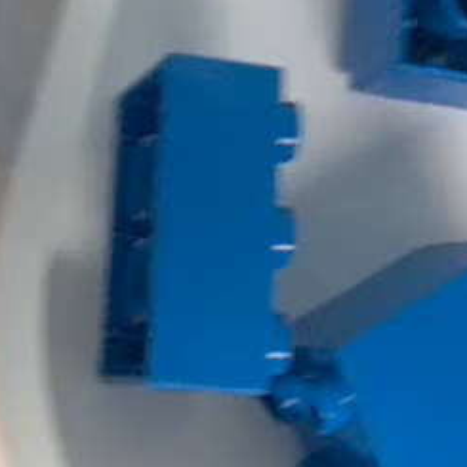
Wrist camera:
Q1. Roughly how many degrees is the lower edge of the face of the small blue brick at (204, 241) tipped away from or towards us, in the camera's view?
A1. 5 deg towards

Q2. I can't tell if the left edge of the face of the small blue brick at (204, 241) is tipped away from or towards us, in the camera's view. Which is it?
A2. Towards

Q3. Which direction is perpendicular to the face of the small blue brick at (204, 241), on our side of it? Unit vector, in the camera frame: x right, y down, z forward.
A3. (0.31, -0.09, -0.95)

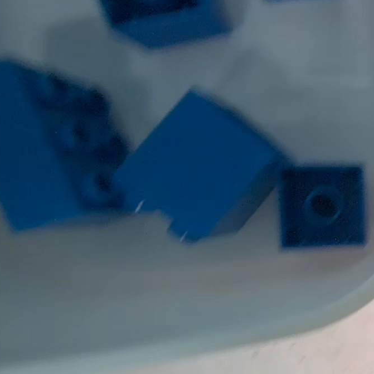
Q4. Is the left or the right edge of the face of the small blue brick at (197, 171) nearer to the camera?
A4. Right

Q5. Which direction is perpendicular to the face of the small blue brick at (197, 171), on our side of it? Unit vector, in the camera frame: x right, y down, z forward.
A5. (-0.44, 0.01, -0.90)

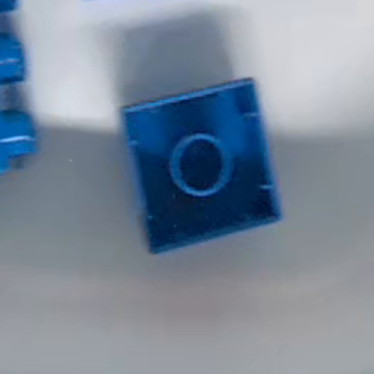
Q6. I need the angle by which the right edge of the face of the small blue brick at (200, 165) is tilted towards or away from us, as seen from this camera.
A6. 6 deg away

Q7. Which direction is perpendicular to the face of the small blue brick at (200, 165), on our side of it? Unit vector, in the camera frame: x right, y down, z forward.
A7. (0.08, -0.07, -0.99)

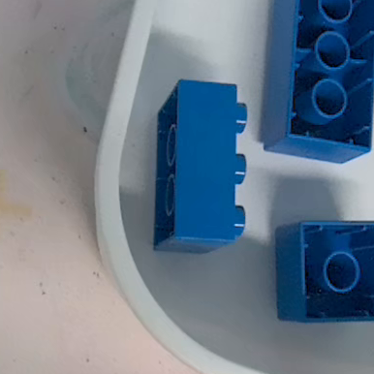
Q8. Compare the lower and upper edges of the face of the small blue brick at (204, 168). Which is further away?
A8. Upper

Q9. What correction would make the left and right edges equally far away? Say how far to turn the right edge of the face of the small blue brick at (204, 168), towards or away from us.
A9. Turn it 15 deg towards us

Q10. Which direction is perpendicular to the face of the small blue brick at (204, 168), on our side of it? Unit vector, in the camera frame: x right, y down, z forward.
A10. (0.23, -0.20, -0.95)

